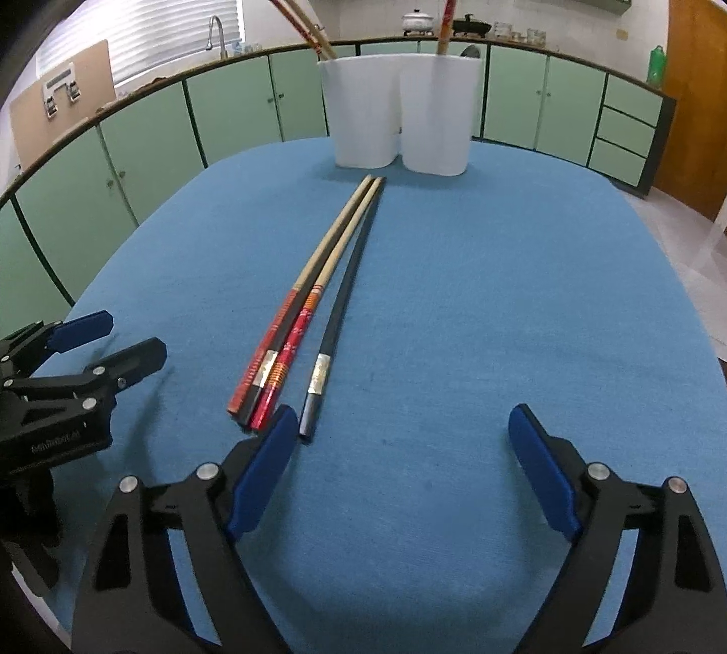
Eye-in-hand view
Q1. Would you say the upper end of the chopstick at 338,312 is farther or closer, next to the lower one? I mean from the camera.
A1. farther

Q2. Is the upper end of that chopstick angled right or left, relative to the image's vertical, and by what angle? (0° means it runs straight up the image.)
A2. right by 17 degrees

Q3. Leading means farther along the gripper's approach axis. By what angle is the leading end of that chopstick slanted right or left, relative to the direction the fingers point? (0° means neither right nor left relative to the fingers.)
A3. right by 7 degrees

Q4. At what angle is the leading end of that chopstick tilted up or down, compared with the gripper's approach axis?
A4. up by 37 degrees

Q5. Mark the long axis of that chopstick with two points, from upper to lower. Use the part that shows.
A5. 381,185 and 303,442

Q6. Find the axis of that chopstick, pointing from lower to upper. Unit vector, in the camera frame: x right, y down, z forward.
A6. x=0.18, y=-0.78, z=0.61

